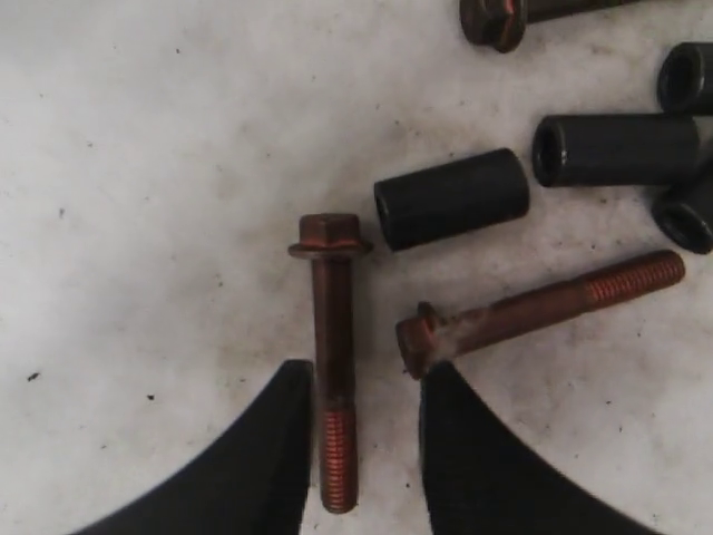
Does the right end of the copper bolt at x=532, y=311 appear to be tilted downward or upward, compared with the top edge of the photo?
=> up
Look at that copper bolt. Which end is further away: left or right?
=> the right end
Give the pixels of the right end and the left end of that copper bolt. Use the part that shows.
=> x=683, y=263 and x=401, y=354
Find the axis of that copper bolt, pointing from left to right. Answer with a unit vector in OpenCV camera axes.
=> x=0.95, y=-0.28, z=0.14
